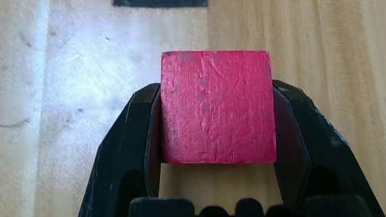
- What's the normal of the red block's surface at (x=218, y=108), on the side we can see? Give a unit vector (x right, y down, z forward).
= x=-0.02, y=-0.17, z=-0.99
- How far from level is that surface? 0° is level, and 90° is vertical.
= 5 deg
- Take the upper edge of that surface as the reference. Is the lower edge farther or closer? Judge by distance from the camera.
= closer
